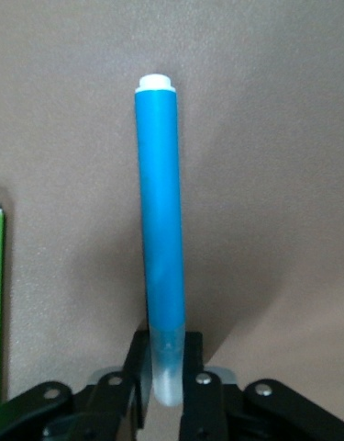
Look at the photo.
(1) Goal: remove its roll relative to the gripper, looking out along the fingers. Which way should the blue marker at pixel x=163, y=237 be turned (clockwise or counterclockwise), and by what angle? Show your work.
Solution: Ends: lower x=171, y=406; upper x=156, y=73
Axis, upper to lower (right, down, forward): (0.04, 0.98, 0.20)
Fingers: (0.04, -0.11, 0.99)
Result: turn it CW by 1 deg
